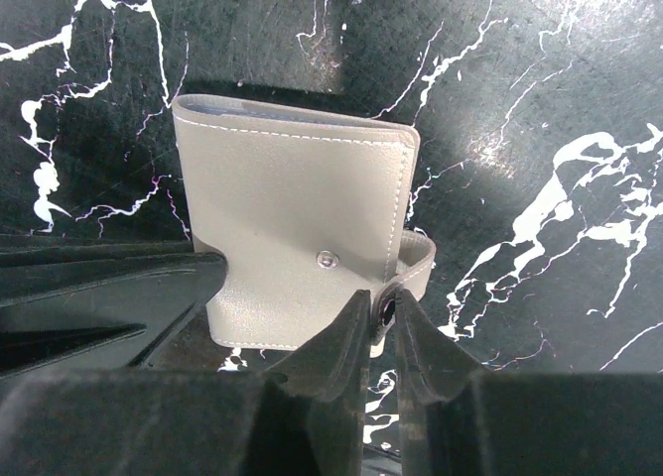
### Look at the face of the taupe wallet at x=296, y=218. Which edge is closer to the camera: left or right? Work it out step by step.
Normal (right, down, forward): x=-0.14, y=0.59, z=-0.80
Result: the right edge

